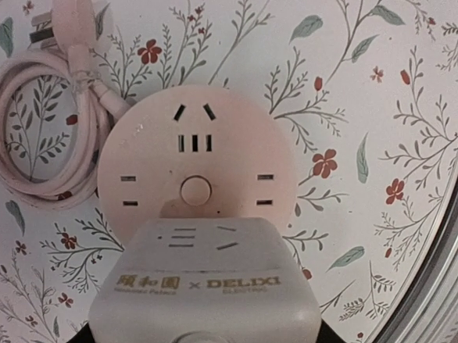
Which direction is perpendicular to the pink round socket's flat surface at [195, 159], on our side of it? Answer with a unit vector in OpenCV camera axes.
(0.07, 0.19, -0.98)
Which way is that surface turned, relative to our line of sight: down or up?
down
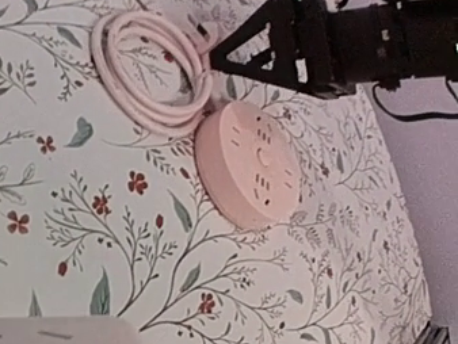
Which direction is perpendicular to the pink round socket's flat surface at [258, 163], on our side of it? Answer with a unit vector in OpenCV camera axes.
(0.73, -0.34, -0.60)
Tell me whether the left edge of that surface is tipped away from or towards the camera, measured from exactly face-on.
towards
